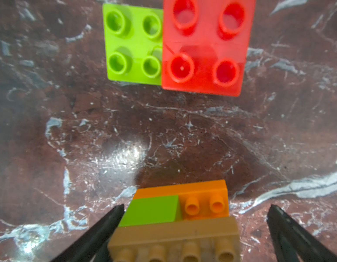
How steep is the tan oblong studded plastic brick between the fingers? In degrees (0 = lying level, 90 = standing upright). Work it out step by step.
Ends: right <239, 238>; left <108, 242>
Axis, left to right (right, down, forward): (0.98, -0.04, -0.19)
Up: (-0.18, 0.32, -0.93)
Result: 1 degree
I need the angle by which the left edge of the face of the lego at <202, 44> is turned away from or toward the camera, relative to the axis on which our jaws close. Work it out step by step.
Normal (right, down, forward): (-0.21, 0.32, -0.92)
Line between the fingertips: (0.98, 0.01, -0.18)
Result: away from the camera by 2 degrees
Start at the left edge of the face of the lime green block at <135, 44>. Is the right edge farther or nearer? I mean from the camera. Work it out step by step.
Normal (right, down, forward): (-0.22, 0.34, -0.92)
Result: nearer
